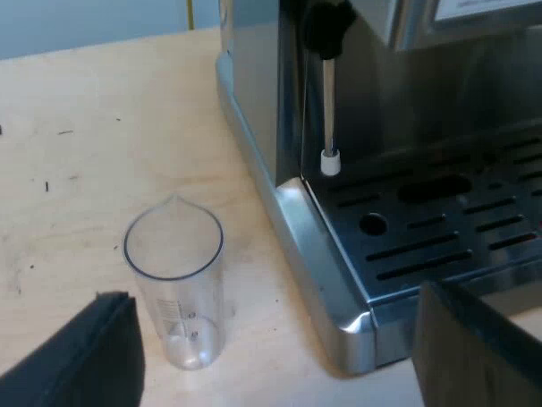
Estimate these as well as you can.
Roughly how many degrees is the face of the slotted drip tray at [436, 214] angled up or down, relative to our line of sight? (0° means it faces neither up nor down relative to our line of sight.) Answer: up by 42°
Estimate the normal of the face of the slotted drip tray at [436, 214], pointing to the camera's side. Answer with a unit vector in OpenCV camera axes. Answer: (0.02, -0.66, -0.75)
